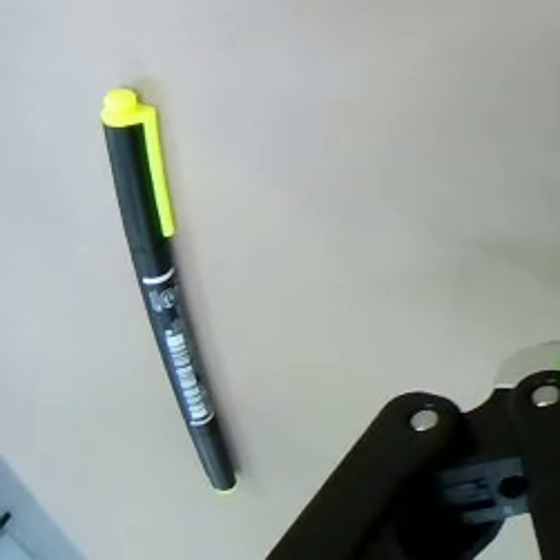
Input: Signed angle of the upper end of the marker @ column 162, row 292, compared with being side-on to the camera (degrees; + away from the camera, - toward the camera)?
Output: -37
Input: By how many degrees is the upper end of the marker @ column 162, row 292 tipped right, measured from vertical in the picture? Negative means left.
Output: -14
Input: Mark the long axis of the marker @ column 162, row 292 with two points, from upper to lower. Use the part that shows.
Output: column 124, row 88 and column 224, row 490
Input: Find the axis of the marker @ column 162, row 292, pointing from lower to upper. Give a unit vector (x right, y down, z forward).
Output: (-0.11, -0.81, -0.57)
